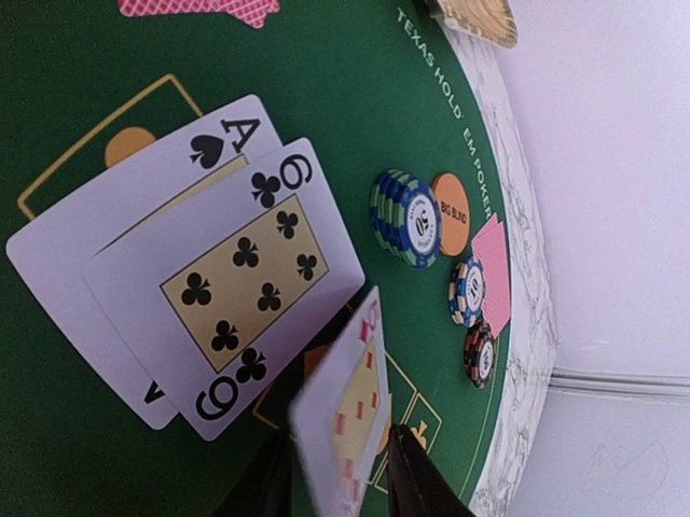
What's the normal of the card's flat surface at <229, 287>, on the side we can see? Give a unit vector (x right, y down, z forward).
[0.75, -0.01, -0.66]
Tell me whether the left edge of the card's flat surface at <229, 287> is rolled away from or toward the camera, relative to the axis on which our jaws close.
Toward
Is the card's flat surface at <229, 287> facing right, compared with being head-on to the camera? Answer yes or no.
Yes
